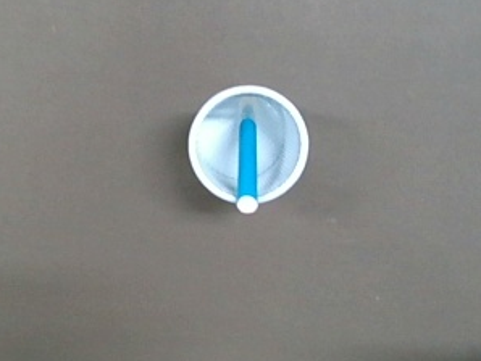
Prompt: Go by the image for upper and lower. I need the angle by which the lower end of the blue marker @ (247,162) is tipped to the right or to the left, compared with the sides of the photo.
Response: 0°

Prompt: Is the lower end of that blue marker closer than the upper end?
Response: Yes

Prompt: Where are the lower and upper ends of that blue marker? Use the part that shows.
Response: (247,213) and (247,112)

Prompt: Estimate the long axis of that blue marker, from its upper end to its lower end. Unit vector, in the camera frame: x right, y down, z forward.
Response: (-0.01, 0.66, -0.75)

